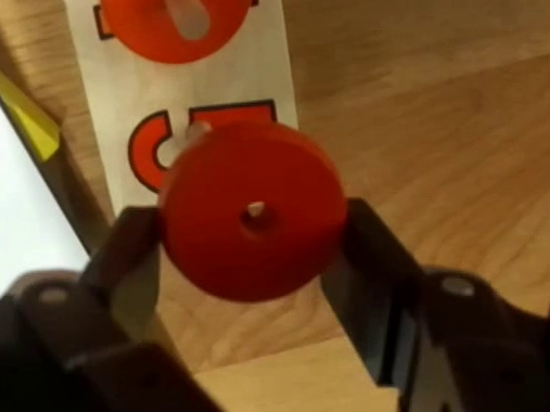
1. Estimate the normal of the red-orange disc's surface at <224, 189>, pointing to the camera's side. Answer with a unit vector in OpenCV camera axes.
x=0.19, y=0.29, z=-0.94
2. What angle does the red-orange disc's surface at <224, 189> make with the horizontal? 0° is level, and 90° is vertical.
10°
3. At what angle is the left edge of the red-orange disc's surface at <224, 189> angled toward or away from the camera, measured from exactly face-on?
toward the camera by 8°
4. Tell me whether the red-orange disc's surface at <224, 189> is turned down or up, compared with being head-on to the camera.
down
